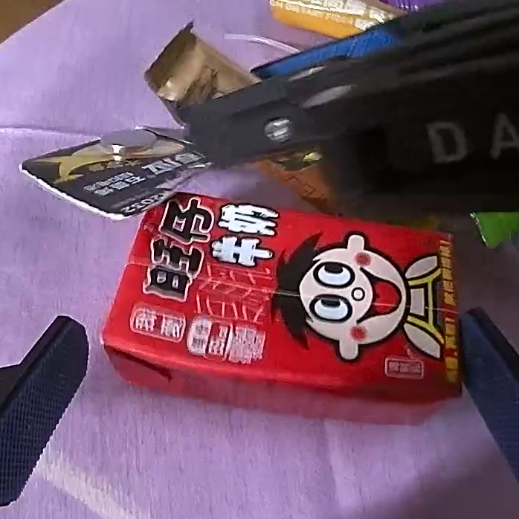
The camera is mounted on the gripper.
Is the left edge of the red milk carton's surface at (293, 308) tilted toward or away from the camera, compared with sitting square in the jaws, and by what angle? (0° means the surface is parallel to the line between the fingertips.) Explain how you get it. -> Normal (right, down, forward): [0.05, -0.48, -0.88]
Line between the fingertips: [1.00, 0.01, -0.01]
Result: 3 deg toward
